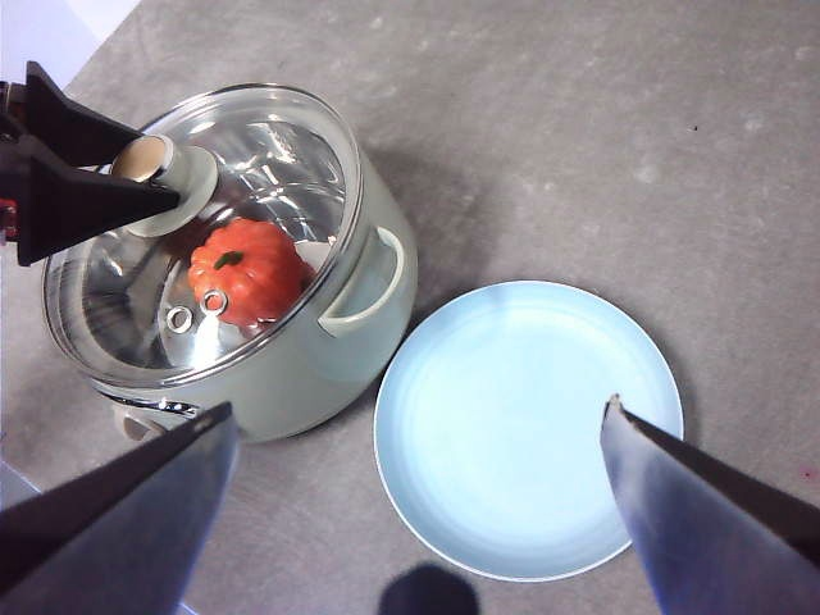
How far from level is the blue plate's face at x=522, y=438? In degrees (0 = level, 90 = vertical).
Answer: 1 deg
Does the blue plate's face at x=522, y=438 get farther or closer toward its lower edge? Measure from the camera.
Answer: Closer
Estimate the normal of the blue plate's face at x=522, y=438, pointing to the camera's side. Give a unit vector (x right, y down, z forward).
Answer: (-0.30, -0.44, -0.85)
